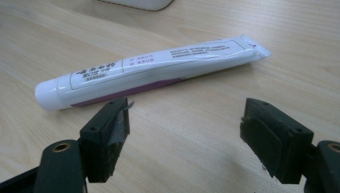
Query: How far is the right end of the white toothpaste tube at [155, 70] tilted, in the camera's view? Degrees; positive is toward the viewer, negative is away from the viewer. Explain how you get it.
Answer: Ends: right [269, 41]; left [36, 100]
Axis, left to right (right, down, forward): x=0.97, y=-0.25, z=0.04
Result: 0
